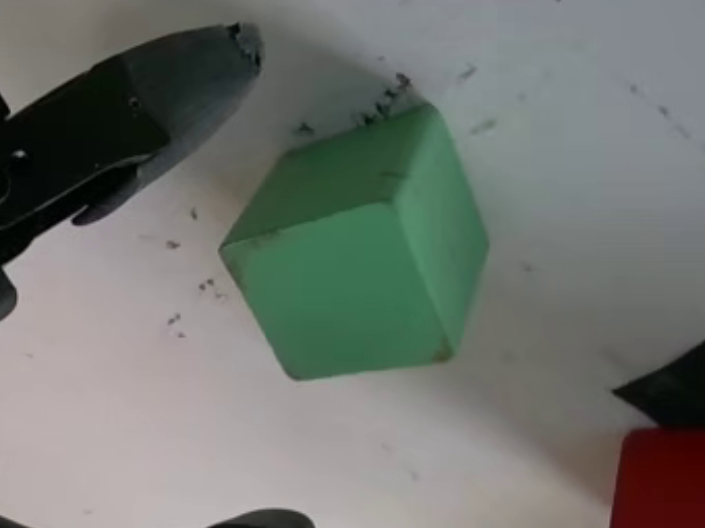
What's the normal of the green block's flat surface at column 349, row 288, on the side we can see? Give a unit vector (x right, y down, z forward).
x=-0.26, y=0.52, z=-0.81
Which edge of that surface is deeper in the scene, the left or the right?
The left edge.
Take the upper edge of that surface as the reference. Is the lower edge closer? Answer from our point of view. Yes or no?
No.
